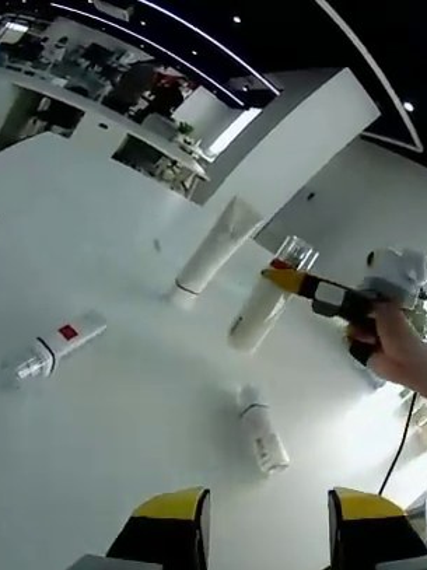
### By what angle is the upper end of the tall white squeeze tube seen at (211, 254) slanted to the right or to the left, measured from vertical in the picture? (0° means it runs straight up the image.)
right by 38 deg

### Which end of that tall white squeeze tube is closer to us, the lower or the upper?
upper

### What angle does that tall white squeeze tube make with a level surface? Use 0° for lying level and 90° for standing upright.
88 deg

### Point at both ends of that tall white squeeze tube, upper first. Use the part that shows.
(250, 205) and (174, 304)

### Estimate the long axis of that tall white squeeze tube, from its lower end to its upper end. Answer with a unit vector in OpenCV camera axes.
[0.58, -0.75, -0.33]

